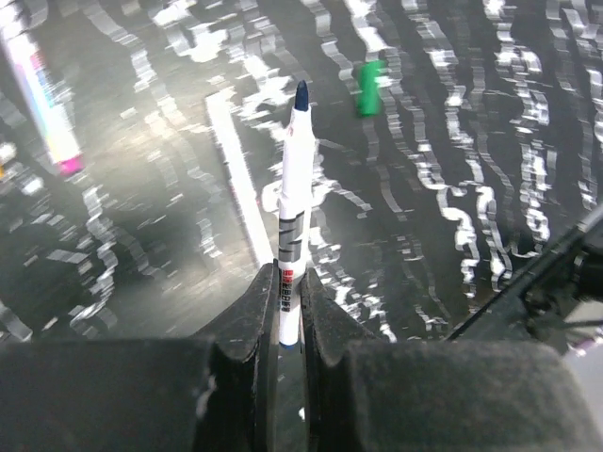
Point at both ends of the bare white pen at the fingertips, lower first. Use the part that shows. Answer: (x=288, y=348) and (x=301, y=81)
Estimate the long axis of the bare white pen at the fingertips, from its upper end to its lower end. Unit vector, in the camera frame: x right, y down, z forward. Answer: [-0.05, 0.80, 0.60]
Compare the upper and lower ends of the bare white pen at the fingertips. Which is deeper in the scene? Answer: Lower
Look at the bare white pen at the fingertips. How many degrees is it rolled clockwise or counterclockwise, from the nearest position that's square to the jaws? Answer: CW by 2°
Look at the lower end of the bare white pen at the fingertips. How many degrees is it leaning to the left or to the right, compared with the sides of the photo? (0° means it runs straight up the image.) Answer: Left by 3°
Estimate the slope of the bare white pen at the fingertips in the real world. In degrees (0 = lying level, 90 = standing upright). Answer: 30°
